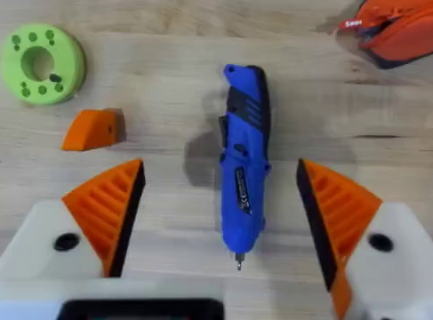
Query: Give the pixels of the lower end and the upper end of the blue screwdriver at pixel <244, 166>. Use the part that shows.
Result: <239, 269> and <248, 65>
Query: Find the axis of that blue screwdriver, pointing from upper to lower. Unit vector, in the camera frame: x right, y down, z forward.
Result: (-0.04, 1.00, 0.08)
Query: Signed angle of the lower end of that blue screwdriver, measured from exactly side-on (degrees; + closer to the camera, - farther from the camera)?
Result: -6
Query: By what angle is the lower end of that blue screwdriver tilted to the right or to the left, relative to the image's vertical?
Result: 3 degrees to the left
